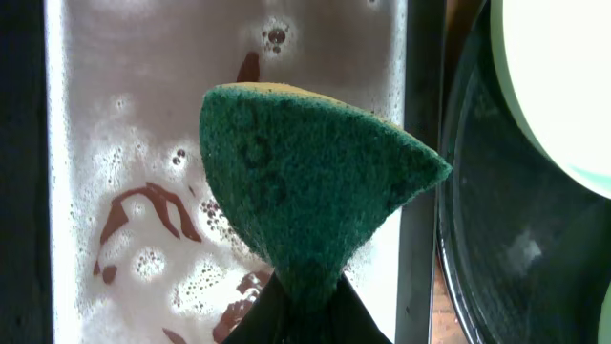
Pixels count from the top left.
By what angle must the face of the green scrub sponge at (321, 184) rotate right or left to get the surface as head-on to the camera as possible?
turn it left by 4°
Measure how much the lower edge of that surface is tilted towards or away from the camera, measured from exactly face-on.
away by 8°
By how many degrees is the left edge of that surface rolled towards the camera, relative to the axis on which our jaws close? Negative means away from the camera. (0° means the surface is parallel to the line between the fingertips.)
1
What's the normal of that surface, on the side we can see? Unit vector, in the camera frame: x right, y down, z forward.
[0.02, 0.09, -1.00]
